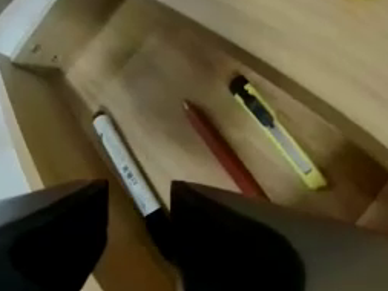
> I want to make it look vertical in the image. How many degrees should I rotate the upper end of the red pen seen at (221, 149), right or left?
Turn it right by 37°.
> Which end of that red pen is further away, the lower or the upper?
Upper.
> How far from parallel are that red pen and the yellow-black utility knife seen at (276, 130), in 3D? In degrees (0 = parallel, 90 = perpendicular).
7°.
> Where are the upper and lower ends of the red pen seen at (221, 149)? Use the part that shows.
(184, 100) and (261, 202)
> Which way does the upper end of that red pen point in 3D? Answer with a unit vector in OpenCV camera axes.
[-0.56, -0.80, 0.24]
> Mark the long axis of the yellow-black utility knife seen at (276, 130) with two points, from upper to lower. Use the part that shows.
(232, 78) and (321, 188)
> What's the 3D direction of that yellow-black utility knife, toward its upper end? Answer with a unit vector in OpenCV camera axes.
[-0.57, -0.81, 0.11]
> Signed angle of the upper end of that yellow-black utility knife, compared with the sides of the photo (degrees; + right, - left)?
-39
